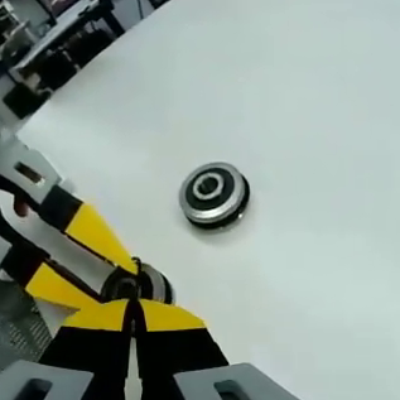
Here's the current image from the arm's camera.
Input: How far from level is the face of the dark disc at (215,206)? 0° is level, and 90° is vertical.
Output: 5°
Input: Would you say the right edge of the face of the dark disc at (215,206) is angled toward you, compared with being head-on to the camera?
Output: yes
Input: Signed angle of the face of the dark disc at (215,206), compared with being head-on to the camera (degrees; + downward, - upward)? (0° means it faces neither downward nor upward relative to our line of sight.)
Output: -28
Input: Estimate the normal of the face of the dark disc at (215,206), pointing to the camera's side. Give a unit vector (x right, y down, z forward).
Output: [-0.36, -0.47, -0.81]
